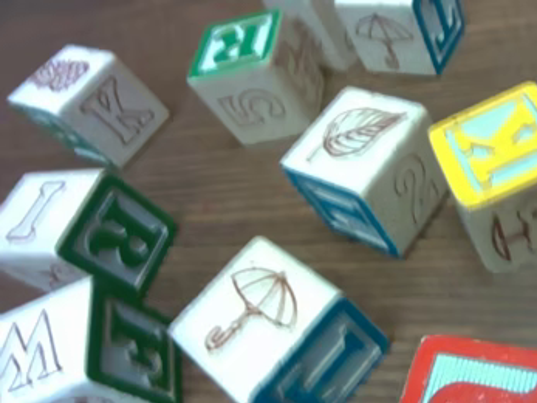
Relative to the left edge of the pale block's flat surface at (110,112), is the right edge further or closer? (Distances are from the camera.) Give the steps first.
Normal (right, down, forward): (0.67, 0.23, -0.70)
Result: further
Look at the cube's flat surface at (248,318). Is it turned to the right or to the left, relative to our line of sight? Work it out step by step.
Normal (right, down, forward): (-0.52, -0.57, -0.64)
Result: to the left
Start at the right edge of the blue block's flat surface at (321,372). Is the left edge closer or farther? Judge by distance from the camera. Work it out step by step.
Normal (right, down, forward): (0.53, 0.34, -0.78)
Result: closer
